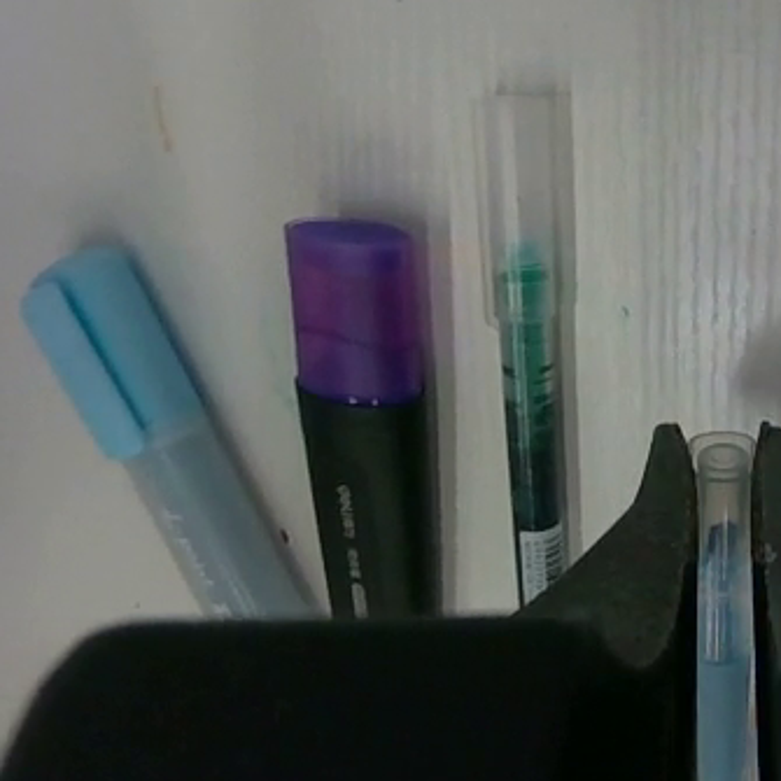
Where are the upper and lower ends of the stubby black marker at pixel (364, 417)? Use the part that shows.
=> (351, 218) and (378, 620)
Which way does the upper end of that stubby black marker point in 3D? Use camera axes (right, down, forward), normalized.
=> (-0.06, -0.91, -0.42)
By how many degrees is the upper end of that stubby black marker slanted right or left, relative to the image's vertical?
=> 4 deg left
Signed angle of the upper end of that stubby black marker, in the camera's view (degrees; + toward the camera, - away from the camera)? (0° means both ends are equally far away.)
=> 27
